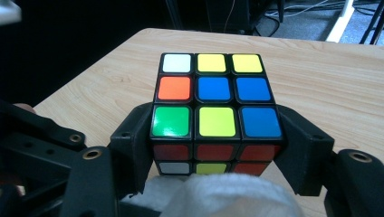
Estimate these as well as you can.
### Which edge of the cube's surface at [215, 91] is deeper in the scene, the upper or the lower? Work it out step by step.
Normal (right, down, forward): (-0.01, -0.60, -0.80)
Result: The upper edge

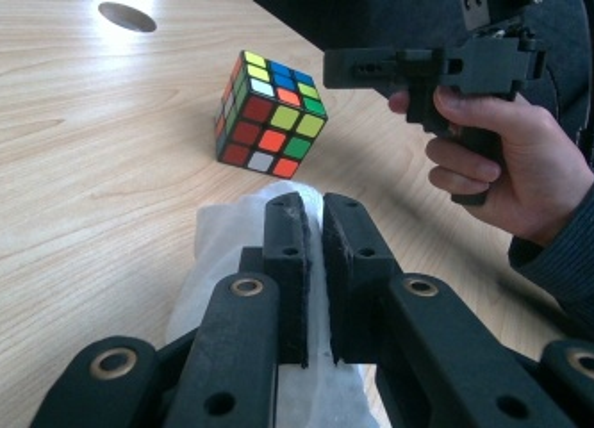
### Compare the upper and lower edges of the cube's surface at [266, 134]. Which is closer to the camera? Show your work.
Normal (right, down, forward): (0.19, 0.73, -0.65)
Result: The upper edge

